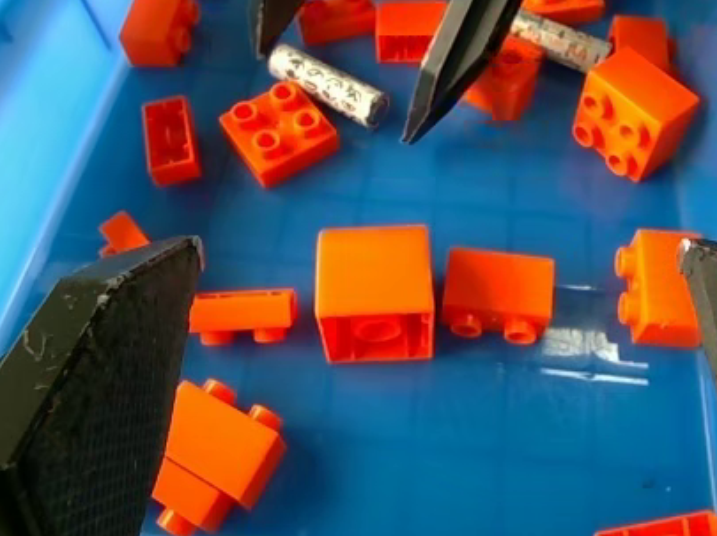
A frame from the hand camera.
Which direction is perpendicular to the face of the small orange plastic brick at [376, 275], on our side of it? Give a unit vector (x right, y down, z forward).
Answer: [-0.08, -0.49, -0.87]
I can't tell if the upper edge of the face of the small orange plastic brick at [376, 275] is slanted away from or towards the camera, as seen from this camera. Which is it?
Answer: Away
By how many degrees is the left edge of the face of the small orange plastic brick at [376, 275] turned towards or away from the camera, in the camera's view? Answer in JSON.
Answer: {"direction": "away", "degrees": 4}
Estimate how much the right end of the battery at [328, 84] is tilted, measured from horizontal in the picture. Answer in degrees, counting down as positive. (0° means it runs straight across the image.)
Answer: 28
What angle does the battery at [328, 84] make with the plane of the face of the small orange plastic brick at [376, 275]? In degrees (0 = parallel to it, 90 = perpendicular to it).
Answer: 0 degrees
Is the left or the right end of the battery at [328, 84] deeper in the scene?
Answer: The left end
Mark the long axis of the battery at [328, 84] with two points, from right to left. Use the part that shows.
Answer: [385, 115] and [271, 53]
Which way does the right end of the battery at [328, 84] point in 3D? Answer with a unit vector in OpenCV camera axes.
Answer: [0.78, 0.51, -0.35]
